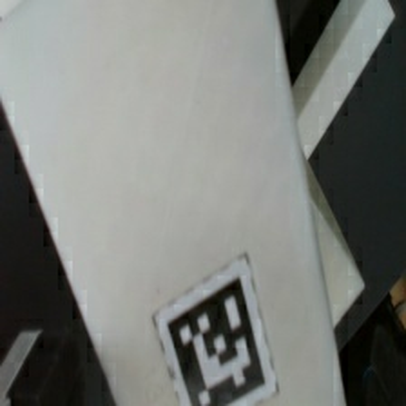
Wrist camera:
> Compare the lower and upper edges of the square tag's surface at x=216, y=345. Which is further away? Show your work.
Normal (right, down, forward): [0.00, 0.34, -0.94]
Result: the lower edge
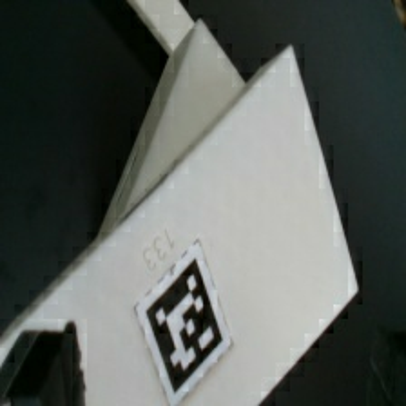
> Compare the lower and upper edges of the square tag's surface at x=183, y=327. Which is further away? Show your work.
Normal (right, down, forward): [0.17, 0.13, -0.98]
Result: the lower edge
